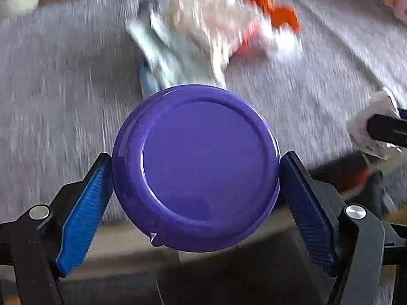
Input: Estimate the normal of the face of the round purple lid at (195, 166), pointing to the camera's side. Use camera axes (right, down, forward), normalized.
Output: [0.12, -0.21, -0.97]
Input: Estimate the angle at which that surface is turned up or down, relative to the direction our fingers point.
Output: 42° up
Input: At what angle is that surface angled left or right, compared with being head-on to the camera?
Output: 5° right
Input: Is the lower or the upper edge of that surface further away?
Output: upper
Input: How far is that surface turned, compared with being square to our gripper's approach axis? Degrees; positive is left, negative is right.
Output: -7
